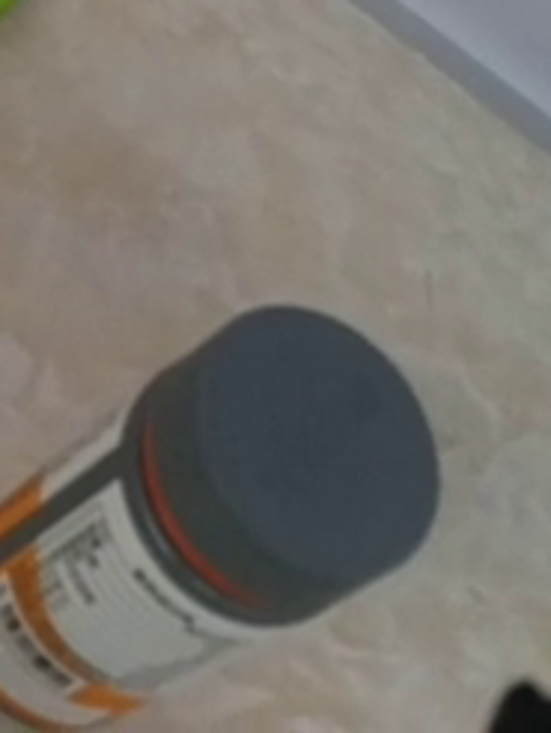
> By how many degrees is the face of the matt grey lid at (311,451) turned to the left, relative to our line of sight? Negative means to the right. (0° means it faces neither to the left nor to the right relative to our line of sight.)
-36
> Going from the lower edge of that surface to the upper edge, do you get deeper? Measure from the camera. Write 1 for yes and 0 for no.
1
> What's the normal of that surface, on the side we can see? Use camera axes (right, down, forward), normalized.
[0.53, -0.40, -0.75]
